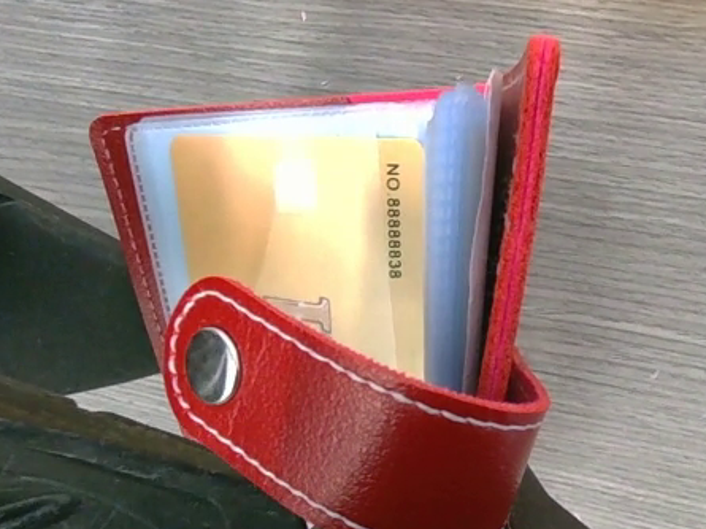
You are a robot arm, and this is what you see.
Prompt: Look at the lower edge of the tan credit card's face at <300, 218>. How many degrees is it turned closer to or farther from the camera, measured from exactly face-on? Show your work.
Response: Normal (right, down, forward): [-0.15, 0.17, -0.97]
Result: 7 degrees farther

